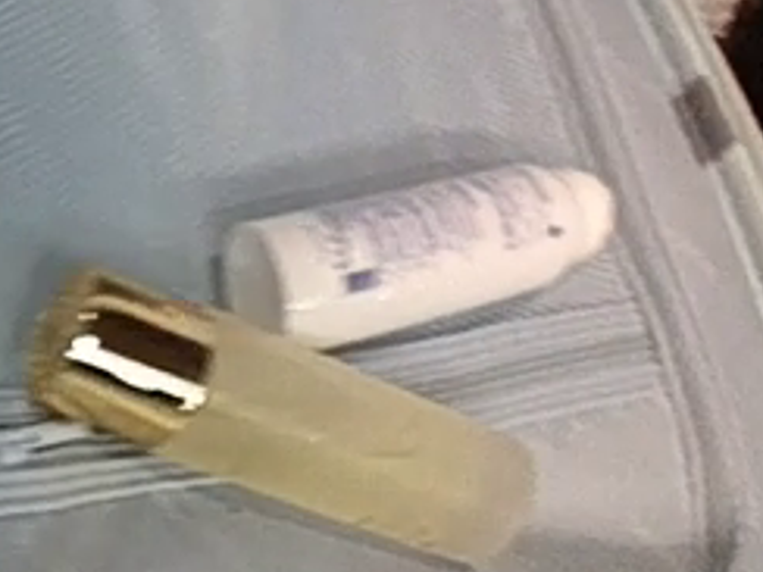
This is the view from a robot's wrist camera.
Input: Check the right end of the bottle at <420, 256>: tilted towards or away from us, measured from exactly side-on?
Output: away
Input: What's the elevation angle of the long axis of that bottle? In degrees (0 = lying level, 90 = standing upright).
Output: 8°
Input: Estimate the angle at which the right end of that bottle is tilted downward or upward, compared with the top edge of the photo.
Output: up by 12°
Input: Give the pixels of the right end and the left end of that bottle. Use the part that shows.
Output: <614, 211> and <225, 295>
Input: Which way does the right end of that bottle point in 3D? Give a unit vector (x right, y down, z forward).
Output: x=0.81, y=-0.16, z=0.56
